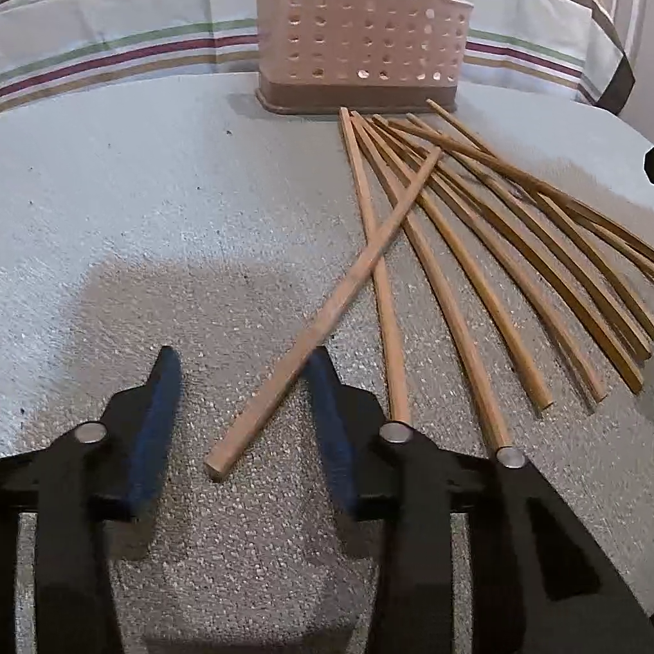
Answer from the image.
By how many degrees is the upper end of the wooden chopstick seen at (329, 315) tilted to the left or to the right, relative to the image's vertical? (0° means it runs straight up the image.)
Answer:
to the right by 36 deg
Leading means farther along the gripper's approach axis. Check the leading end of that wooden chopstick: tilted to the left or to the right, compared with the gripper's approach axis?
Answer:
to the right
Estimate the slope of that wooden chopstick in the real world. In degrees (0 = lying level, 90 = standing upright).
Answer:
1 deg
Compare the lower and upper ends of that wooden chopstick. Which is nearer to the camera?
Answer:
the lower end
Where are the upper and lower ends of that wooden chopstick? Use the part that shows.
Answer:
(438, 148) and (205, 471)
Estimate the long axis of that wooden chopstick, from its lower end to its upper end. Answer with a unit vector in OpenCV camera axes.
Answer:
[0.48, -0.67, 0.57]
